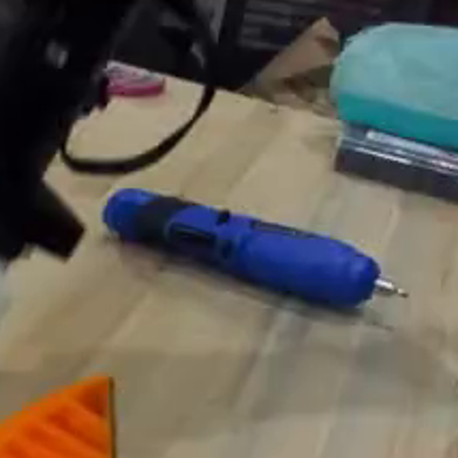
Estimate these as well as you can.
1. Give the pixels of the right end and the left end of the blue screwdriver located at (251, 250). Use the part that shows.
(404, 297) and (105, 205)
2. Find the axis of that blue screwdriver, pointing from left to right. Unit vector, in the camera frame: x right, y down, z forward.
(0.93, 0.29, -0.23)
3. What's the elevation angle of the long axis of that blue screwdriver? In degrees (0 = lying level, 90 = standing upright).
2°
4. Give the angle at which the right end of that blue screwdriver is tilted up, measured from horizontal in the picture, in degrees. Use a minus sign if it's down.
-17
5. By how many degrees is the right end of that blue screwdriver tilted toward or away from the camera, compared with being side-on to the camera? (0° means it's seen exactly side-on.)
12° toward the camera
